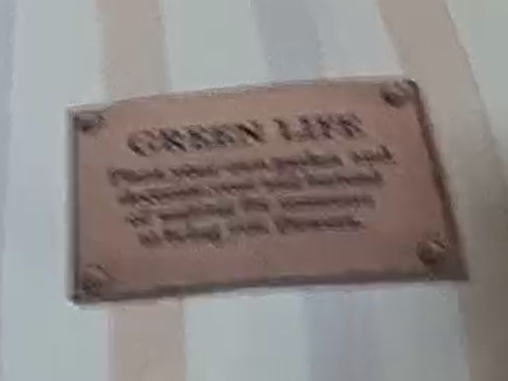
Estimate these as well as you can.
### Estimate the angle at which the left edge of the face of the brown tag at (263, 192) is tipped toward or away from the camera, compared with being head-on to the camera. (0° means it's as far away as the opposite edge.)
away by 4 degrees

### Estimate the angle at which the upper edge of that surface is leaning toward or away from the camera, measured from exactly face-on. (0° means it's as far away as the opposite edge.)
away by 35 degrees

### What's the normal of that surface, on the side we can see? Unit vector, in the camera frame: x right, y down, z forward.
(-0.06, -0.58, -0.81)

